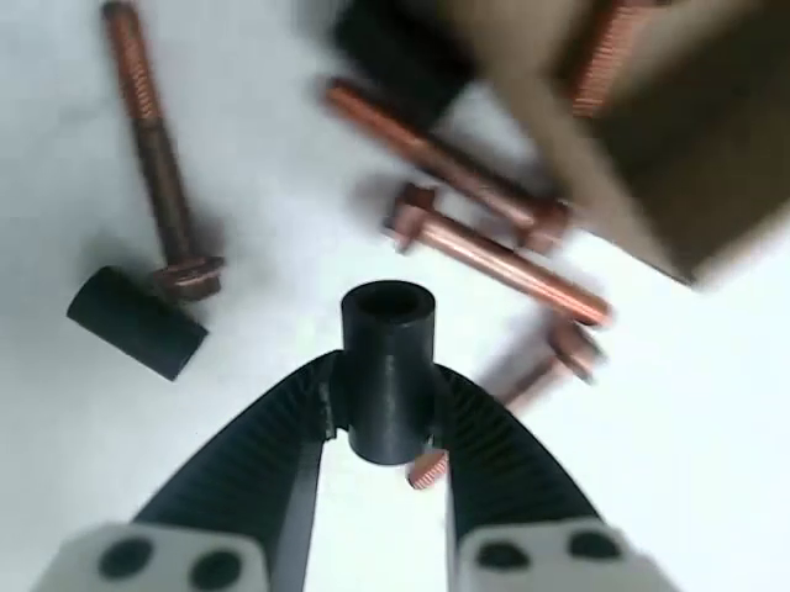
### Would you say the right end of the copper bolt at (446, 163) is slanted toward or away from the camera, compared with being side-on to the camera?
away

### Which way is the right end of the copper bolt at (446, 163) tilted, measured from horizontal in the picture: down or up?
down

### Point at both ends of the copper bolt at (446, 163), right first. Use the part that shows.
(563, 235) and (326, 90)

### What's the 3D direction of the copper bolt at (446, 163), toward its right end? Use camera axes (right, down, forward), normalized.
(0.86, 0.47, 0.19)

